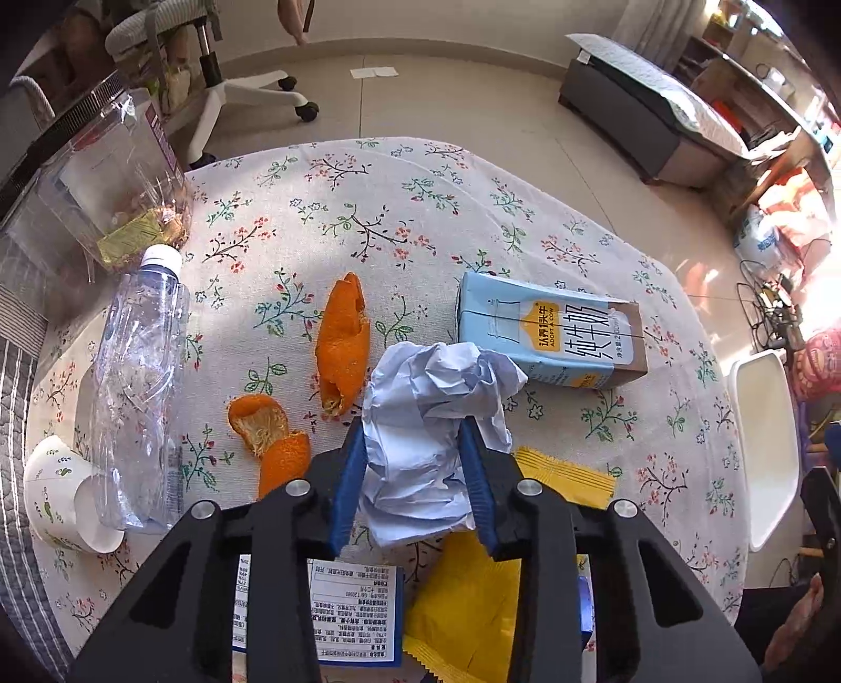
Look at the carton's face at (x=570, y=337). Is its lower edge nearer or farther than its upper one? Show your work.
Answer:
Normal (right, down, forward): [0.04, -0.30, -0.95]
Result: Nearer
